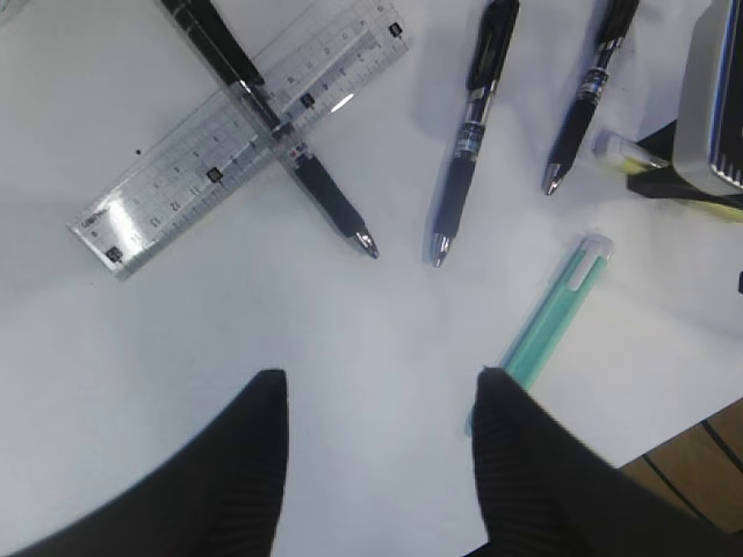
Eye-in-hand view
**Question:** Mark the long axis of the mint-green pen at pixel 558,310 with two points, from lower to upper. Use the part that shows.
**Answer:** 512,381 and 605,237

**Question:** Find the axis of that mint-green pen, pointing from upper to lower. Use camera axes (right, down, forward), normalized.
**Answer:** [-0.57, 0.81, -0.14]

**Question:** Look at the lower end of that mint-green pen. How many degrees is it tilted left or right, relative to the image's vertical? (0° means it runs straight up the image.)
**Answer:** 33 degrees left.

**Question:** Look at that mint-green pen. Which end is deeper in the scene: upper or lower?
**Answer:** Upper.

